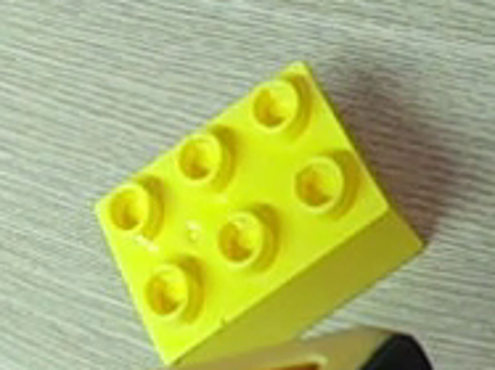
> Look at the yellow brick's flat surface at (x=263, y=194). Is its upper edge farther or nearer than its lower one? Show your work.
Normal (right, down, forward): x=-0.41, y=-0.37, z=-0.84
Result: Farther
